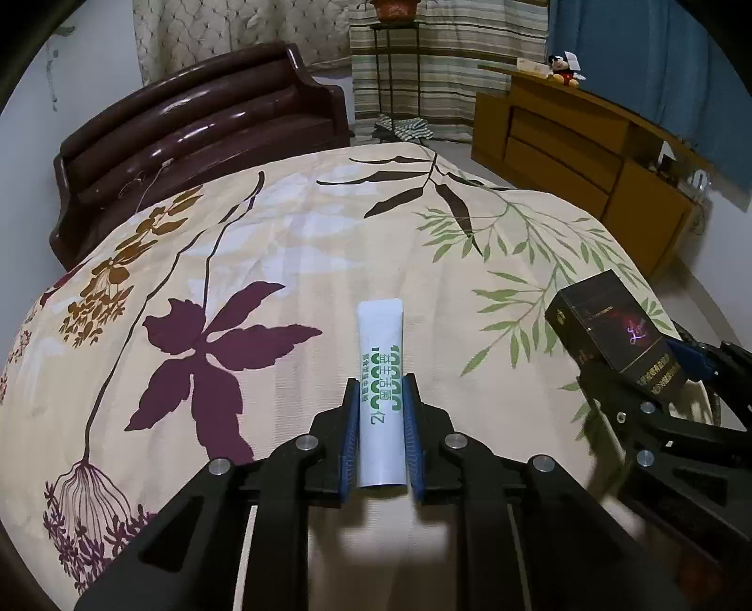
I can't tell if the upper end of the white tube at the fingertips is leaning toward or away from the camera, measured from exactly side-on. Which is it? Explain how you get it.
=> Ends: upper (379,299); lower (382,487)
Axis, lower to upper (right, down, forward): [0.00, -0.77, 0.64]
Result: away
